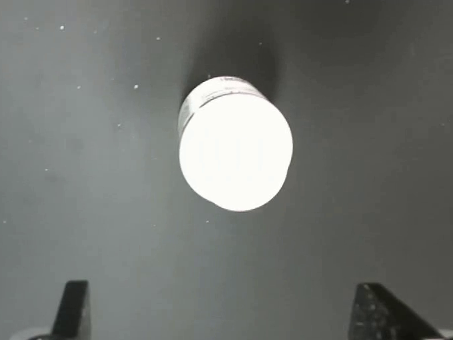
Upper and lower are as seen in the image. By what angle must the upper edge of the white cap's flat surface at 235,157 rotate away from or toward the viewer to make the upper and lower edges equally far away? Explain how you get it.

Normal (right, down, forward): [0.10, -0.06, -0.99]
Result: Turn it toward the viewer by 5°.

